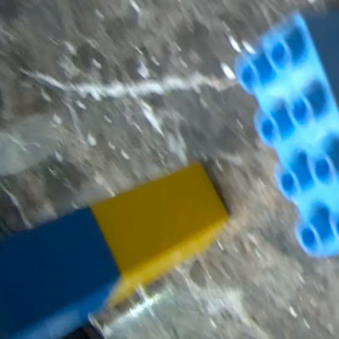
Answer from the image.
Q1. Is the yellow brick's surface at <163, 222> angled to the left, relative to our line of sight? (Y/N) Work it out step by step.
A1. Normal (right, down, forward): x=0.19, y=-0.44, z=-0.88
Result: N

